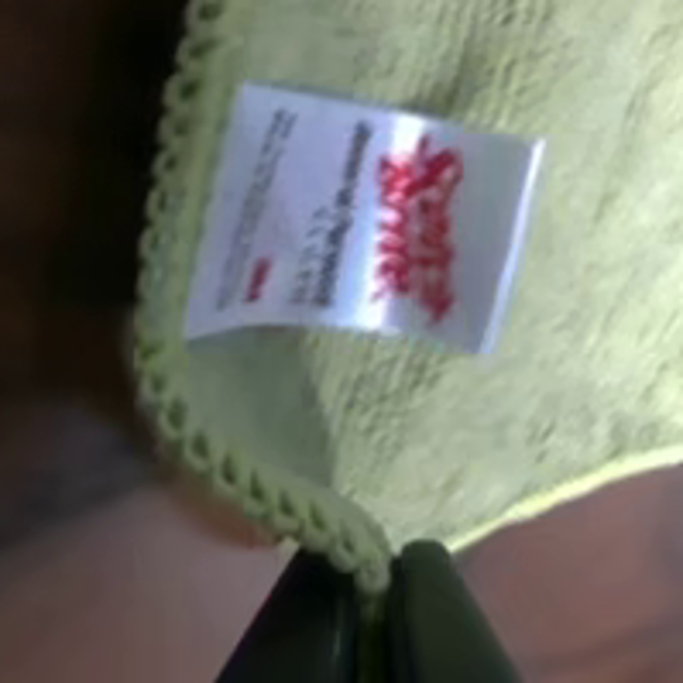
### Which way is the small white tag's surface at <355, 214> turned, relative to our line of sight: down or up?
down

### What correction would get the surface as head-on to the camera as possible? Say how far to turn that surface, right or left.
turn it 49° left

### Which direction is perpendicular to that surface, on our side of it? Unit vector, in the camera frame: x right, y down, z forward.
(0.72, 0.32, -0.62)

